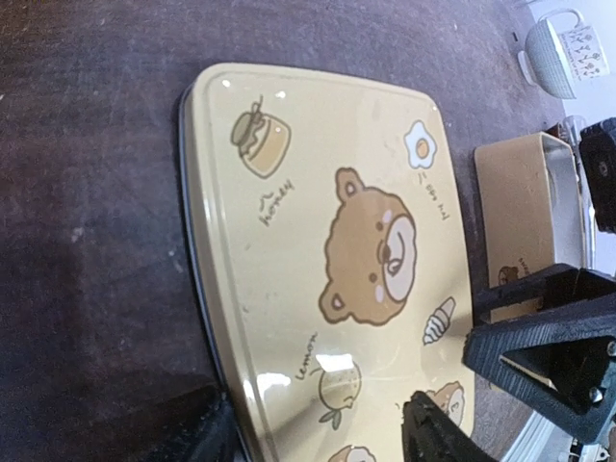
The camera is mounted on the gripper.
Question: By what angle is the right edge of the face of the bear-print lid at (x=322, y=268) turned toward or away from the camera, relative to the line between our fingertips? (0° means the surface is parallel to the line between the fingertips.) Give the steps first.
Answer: Normal (right, down, forward): (0.54, -0.07, -0.84)
Line between the fingertips: (1.00, 0.00, -0.04)
Result: 35° away

